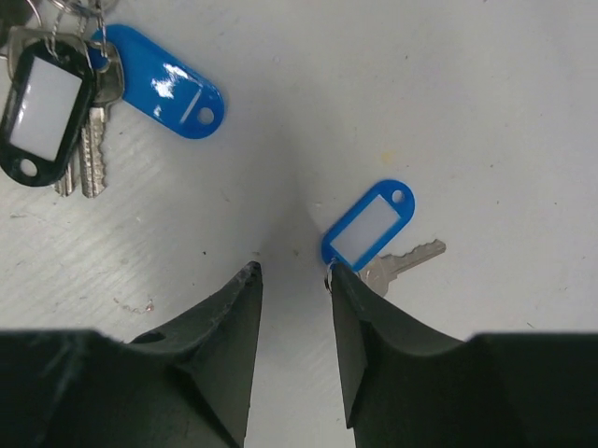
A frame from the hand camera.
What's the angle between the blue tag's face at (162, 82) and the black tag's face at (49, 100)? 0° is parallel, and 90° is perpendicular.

6 degrees

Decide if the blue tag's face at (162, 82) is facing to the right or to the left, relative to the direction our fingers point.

right

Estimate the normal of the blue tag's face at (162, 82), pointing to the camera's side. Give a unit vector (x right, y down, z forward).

[0.24, 0.22, -0.95]

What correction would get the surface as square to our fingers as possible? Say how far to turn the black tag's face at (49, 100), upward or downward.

turn it down by 35 degrees

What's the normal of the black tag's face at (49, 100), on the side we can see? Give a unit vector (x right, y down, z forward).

[0.13, 0.26, -0.96]

